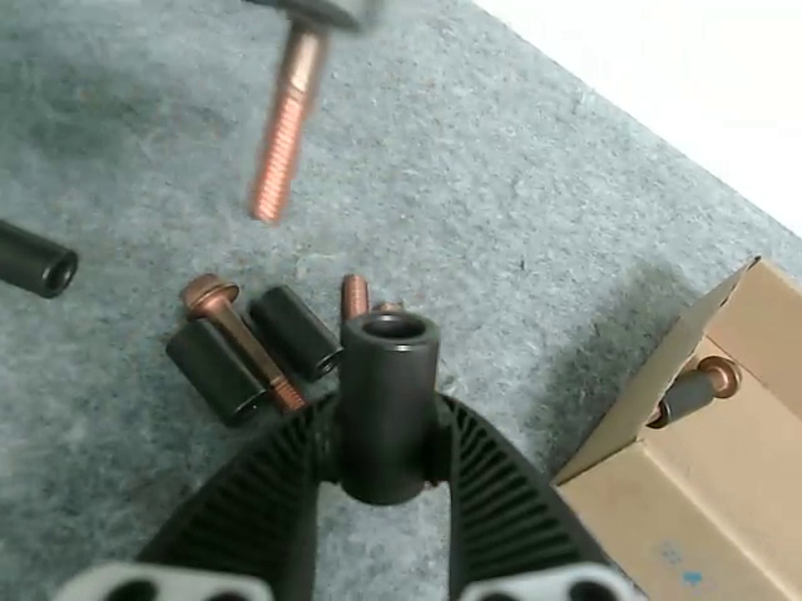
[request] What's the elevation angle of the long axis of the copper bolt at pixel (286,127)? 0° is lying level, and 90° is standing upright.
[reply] 47 deg.
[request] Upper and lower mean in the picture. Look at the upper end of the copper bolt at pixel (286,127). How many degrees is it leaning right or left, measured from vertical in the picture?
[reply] Right by 14 deg.
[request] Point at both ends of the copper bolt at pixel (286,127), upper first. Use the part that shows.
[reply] (312,27) and (263,220)
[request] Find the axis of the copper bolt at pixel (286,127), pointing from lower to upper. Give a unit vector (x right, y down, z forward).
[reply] x=0.28, y=-0.95, z=-0.13
